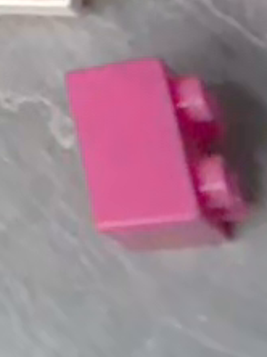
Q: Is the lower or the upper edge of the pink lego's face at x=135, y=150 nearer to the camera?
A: Lower
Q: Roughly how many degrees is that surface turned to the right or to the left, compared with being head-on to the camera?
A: Left by 13 degrees
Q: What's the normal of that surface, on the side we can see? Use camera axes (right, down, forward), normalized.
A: (-0.22, -0.14, -0.96)
